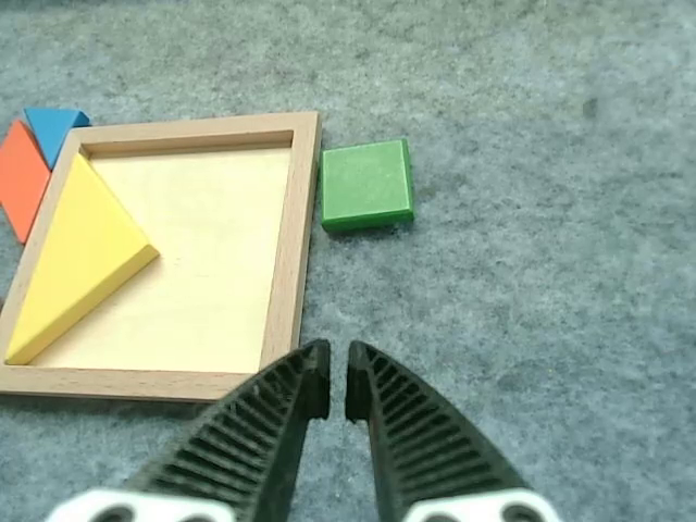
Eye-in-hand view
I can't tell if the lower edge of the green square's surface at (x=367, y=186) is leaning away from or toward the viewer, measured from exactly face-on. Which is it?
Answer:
Toward the viewer.
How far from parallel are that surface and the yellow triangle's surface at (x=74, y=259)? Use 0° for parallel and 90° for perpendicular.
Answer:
1 deg.
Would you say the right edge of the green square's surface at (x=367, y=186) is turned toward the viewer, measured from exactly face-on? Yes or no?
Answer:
Yes.
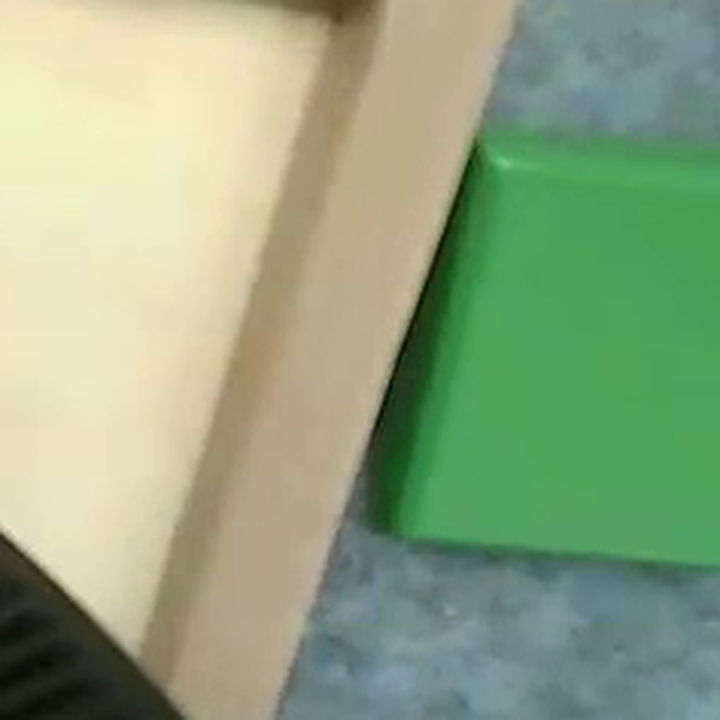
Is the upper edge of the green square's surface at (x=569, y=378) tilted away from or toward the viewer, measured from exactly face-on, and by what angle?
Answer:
28 deg toward the viewer.
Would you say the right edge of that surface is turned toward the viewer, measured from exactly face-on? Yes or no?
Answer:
No.
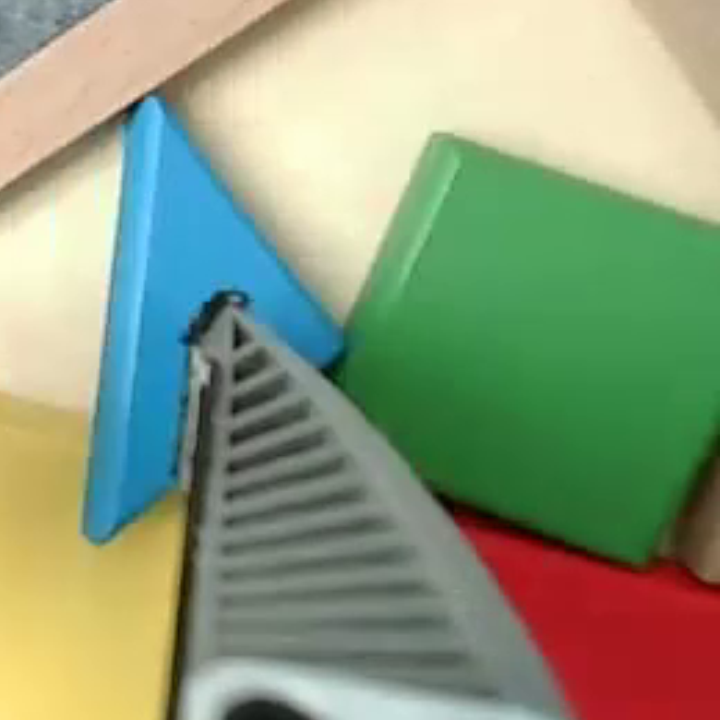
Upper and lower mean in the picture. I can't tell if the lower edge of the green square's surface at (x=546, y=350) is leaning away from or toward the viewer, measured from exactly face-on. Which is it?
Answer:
Away from the viewer.
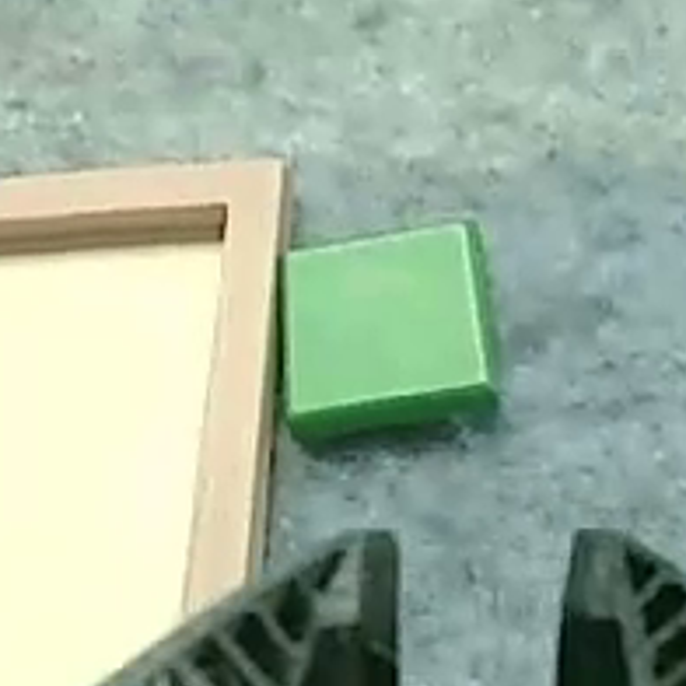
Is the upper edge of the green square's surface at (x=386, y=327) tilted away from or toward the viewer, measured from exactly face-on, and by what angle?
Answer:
31 deg away from the viewer.
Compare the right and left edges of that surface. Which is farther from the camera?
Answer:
The left edge.
